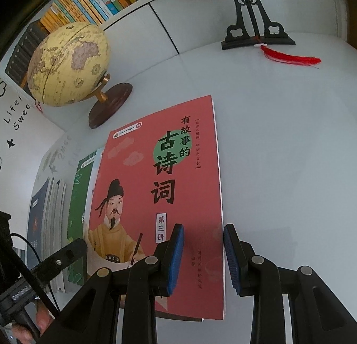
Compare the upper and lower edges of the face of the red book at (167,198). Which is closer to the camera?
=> lower
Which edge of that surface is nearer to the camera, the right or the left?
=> right
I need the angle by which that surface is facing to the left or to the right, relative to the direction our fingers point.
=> left by 21°
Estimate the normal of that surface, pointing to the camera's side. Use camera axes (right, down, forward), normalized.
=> (-0.42, -0.44, -0.80)
